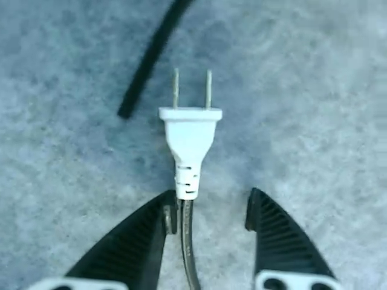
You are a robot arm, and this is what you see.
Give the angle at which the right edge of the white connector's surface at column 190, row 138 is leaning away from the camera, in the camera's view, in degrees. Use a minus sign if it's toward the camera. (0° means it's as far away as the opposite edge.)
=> 3
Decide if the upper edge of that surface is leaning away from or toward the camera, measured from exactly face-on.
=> toward
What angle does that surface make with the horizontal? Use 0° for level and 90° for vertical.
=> 2°
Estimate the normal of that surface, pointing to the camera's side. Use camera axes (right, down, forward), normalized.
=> [0.06, 0.35, -0.94]
